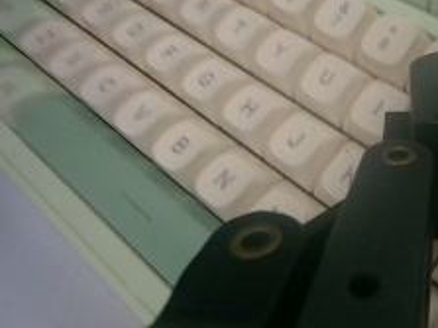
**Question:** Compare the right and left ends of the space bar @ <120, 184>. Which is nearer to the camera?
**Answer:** right

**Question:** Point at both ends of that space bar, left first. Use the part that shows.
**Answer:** <29, 101> and <199, 258>

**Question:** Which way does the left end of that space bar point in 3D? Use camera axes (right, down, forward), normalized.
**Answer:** (-0.60, -0.51, 0.61)

